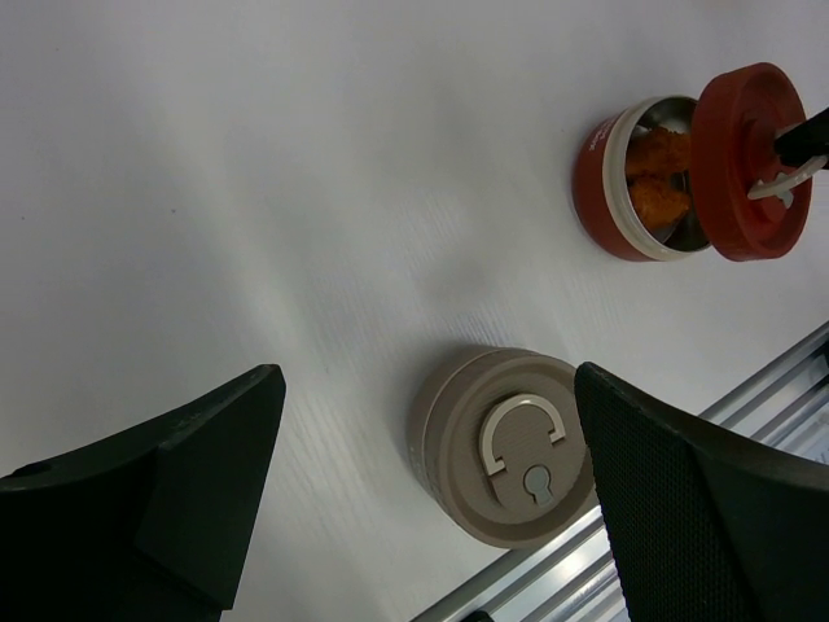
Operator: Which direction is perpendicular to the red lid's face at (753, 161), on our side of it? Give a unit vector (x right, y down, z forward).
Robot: (0.46, 0.04, -0.89)
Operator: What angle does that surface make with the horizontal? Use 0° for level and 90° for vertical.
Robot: 7 deg
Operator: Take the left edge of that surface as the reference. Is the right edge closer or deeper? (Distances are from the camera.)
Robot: Deeper
